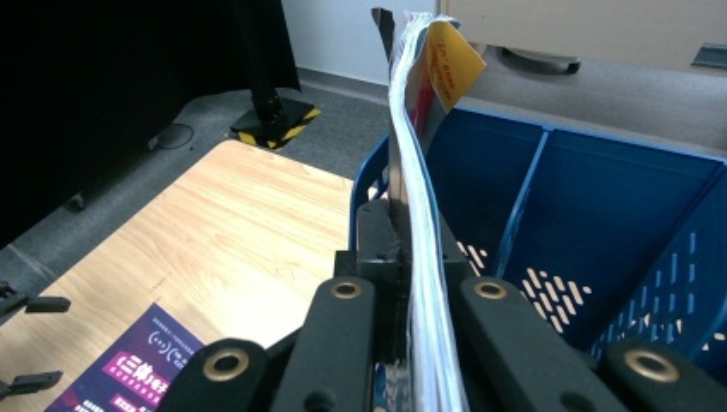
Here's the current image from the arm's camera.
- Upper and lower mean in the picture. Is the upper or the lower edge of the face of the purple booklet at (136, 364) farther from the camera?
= upper
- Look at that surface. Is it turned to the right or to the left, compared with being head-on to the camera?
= left
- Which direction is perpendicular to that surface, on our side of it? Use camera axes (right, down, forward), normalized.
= x=-0.09, y=-0.62, z=-0.78
